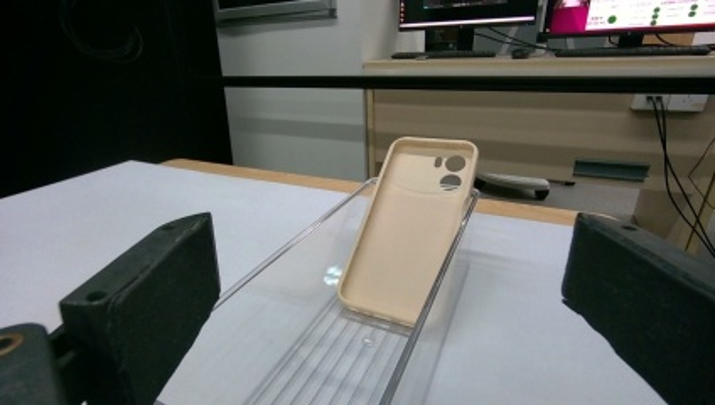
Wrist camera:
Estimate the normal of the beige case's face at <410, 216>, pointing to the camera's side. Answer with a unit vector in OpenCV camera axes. x=-0.22, y=-0.56, z=-0.80
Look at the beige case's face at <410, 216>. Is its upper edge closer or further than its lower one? further
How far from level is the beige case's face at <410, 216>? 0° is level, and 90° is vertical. 33 degrees
